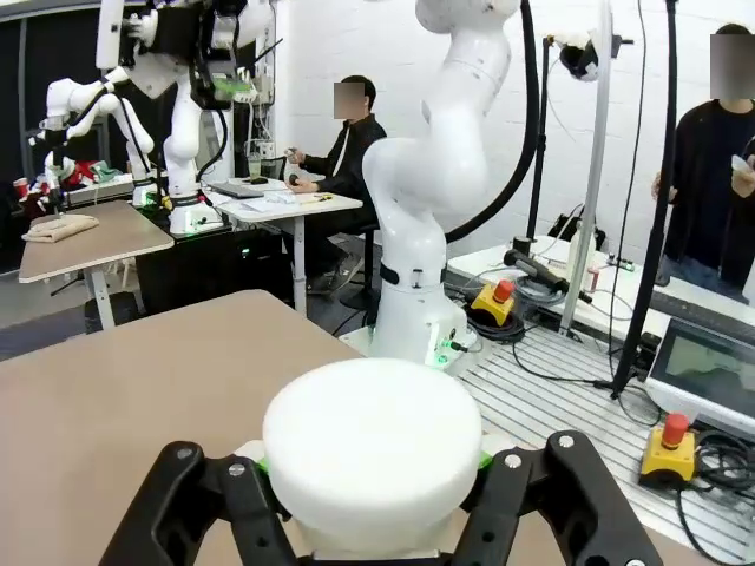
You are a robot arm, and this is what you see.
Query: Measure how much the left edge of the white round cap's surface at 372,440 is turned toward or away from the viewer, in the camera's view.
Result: 4° away
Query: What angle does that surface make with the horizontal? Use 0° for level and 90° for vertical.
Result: 5°
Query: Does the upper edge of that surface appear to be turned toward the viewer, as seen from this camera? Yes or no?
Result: no
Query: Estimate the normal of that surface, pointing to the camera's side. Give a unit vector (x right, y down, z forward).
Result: [-0.04, -0.91, -0.42]
